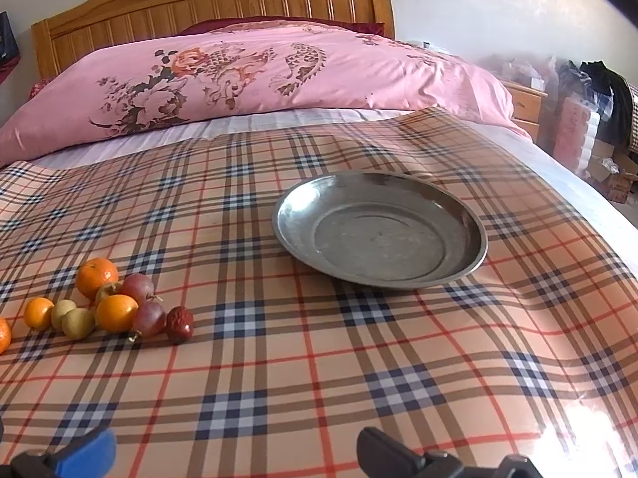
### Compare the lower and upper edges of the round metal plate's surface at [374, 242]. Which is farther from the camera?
The upper edge.

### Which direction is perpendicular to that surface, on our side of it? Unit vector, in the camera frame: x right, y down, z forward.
(-0.02, -0.82, -0.57)

